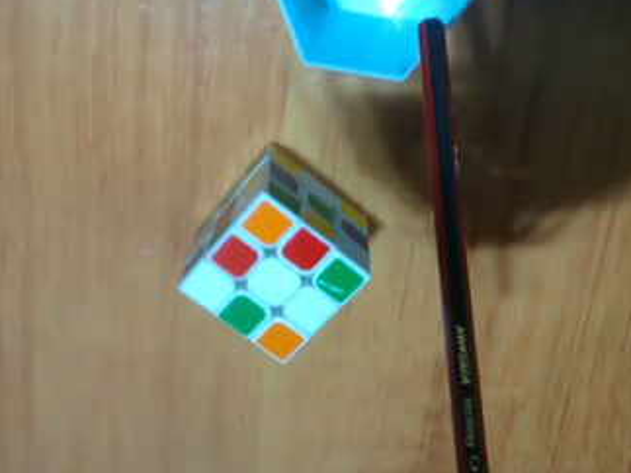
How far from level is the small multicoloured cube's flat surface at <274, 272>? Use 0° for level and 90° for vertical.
0 degrees
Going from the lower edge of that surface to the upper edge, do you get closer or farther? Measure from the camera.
closer
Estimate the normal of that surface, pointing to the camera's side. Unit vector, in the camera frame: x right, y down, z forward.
(-0.02, 0.42, -0.91)
